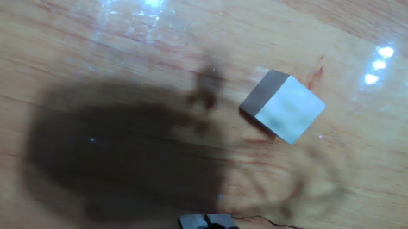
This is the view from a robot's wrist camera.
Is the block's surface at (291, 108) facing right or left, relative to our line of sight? right
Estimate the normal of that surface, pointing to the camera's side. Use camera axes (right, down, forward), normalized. [0.20, 0.21, -0.96]
